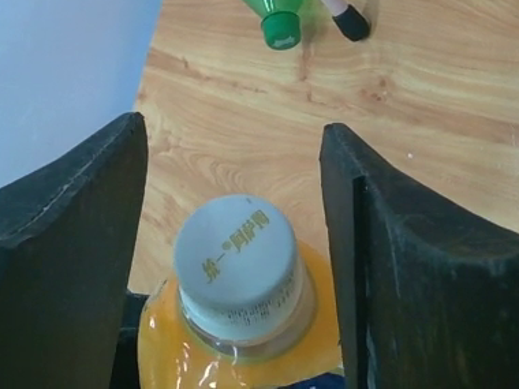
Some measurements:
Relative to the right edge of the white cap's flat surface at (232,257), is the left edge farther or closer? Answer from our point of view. farther
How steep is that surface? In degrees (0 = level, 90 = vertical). 49°
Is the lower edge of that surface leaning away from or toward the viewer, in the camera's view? toward the viewer
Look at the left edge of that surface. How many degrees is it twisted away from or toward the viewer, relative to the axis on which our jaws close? 5° away from the viewer
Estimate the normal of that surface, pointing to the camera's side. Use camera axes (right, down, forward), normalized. (-0.10, -0.48, -0.87)
